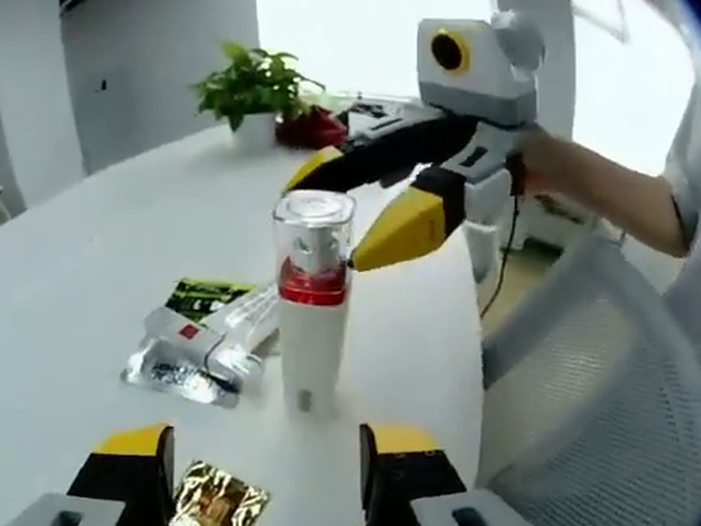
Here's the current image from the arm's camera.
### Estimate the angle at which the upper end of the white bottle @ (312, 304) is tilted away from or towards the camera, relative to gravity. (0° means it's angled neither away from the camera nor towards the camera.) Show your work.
Ends: upper (307, 191); lower (312, 416)
Axis, lower to upper (right, down, forward): (0.03, -0.88, -0.48)
Up: (0.09, -0.84, -0.54)
Result: away by 4°

